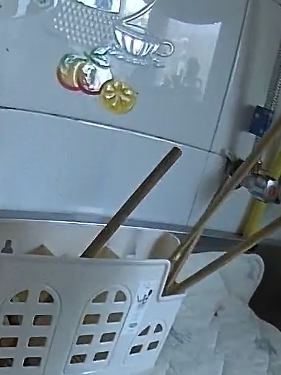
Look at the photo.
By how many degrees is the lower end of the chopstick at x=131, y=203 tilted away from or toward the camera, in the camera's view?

1 degree toward

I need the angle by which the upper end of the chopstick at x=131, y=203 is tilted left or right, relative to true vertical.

25 degrees right

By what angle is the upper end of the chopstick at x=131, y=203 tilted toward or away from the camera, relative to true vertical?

14 degrees away

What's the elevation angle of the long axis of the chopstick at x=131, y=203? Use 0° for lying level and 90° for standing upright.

62 degrees

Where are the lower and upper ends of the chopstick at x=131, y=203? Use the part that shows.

x=83, y=259 and x=179, y=148

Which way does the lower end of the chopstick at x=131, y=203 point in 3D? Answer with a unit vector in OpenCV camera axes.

[-0.65, 0.76, -0.06]

